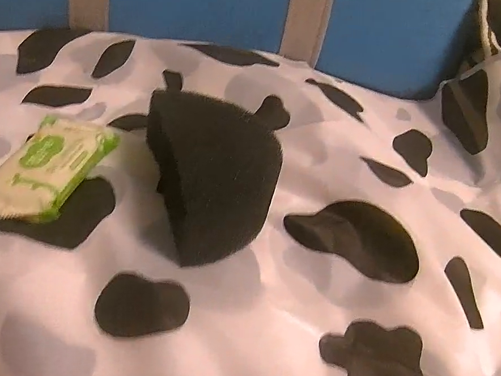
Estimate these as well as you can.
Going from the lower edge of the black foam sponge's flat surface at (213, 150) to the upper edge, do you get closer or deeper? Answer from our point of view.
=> Deeper.
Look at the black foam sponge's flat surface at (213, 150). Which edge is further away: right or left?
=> Right.
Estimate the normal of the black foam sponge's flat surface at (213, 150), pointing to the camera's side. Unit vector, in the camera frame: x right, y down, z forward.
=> (0.16, -0.75, -0.64)
